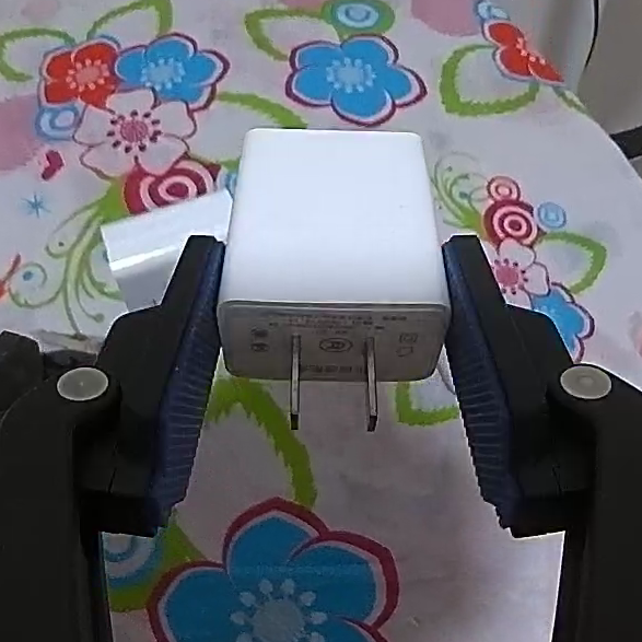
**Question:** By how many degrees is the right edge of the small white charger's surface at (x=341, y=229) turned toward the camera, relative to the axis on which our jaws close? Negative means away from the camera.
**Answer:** -1

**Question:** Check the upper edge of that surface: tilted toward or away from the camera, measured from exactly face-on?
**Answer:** away

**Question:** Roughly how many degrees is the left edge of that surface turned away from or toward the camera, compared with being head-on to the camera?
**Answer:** 3° toward

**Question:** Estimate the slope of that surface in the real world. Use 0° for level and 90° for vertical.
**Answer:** 2°

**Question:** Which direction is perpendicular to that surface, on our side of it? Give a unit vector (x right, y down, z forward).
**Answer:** x=0.01, y=-0.53, z=-0.84

